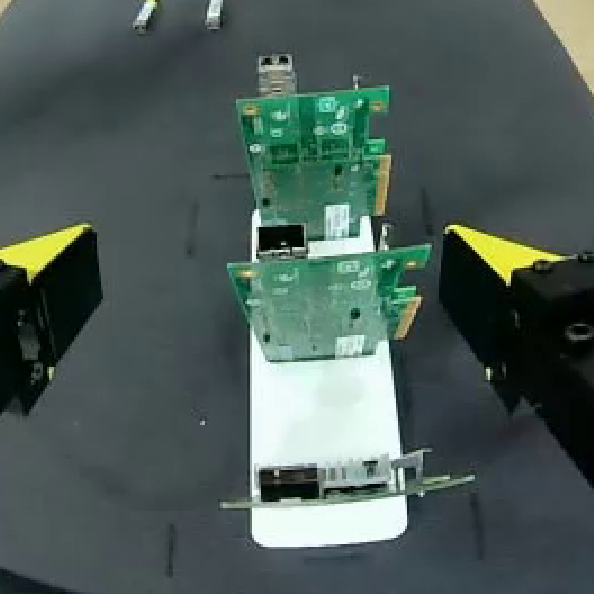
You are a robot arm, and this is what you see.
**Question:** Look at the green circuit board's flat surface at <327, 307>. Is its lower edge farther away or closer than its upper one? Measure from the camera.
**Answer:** Farther away

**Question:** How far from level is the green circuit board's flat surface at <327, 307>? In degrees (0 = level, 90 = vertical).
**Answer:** 89 degrees

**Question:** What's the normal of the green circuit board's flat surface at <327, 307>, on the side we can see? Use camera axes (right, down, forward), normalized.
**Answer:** [0.04, 0.92, -0.39]

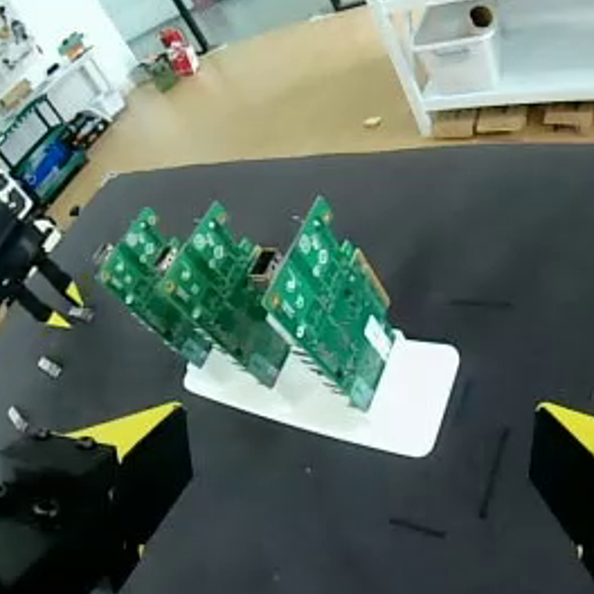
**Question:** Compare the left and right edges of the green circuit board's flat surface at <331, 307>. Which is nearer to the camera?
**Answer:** Left

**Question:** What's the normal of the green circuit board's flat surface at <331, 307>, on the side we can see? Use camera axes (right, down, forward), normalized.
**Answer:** [0.76, 0.13, -0.63]

